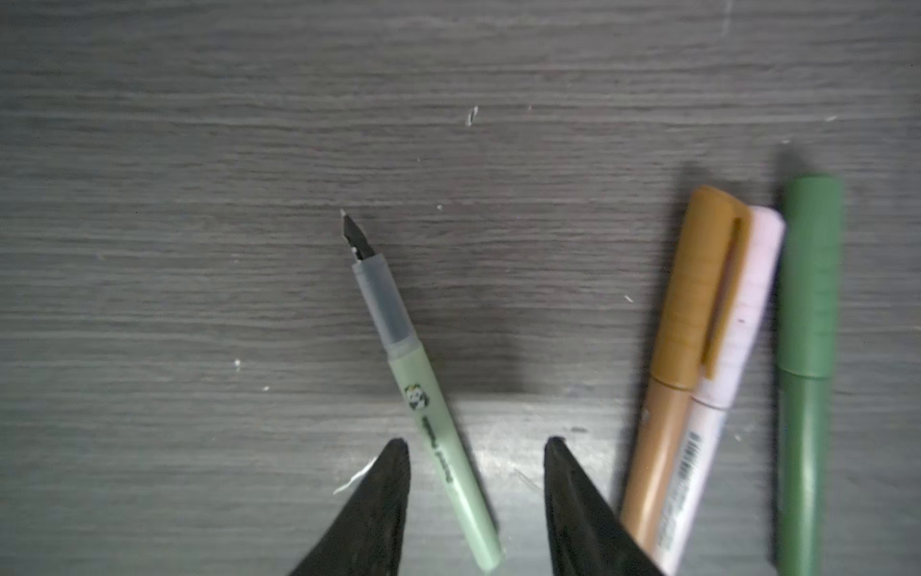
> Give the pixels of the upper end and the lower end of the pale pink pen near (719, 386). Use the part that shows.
(779, 208) and (657, 568)
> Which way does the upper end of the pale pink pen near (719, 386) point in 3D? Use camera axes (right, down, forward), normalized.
x=0.21, y=-0.96, z=-0.20
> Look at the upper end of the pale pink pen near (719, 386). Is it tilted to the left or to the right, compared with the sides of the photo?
To the right
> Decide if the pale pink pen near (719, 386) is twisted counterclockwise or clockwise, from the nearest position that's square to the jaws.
Clockwise
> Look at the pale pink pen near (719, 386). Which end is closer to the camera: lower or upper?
The upper end
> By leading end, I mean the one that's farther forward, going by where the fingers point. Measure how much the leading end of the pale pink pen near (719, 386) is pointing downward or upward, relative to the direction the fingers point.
Upward by 73 degrees
